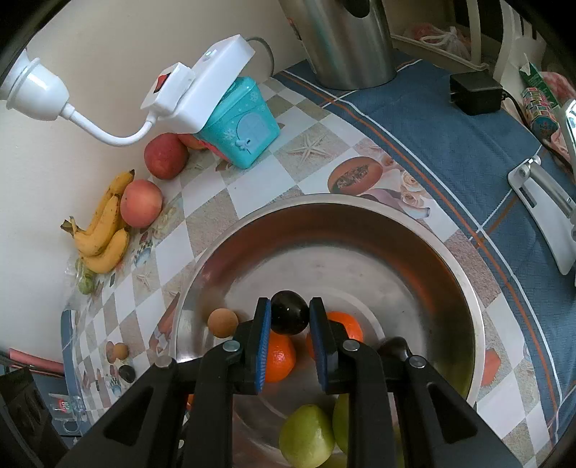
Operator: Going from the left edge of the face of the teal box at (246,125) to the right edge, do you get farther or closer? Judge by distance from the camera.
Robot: Farther
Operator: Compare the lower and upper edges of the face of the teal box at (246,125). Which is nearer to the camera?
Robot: The upper edge
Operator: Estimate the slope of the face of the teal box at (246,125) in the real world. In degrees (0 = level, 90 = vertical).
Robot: 86°
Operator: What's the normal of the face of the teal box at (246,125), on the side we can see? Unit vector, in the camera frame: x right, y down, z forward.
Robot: x=0.71, y=0.53, z=-0.46
